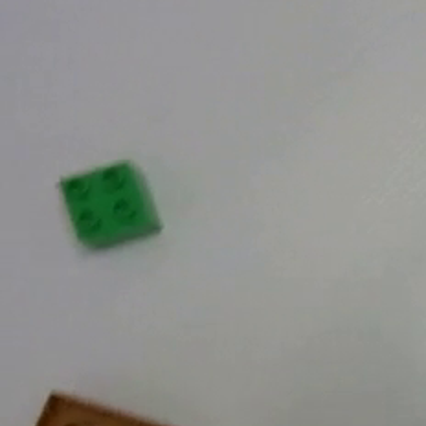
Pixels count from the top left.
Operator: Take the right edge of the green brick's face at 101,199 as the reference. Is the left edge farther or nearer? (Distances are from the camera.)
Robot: farther
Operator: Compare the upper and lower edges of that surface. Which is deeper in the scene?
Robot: upper
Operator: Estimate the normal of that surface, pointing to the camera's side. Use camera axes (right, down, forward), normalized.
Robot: [-0.24, -0.22, -0.94]
